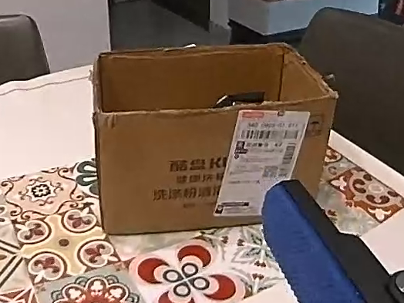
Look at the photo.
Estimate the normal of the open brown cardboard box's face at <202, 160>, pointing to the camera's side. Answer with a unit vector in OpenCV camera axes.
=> x=0.18, y=0.56, z=-0.81
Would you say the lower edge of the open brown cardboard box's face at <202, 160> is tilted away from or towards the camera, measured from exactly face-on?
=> away from the camera
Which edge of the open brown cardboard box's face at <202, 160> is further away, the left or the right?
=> the right edge
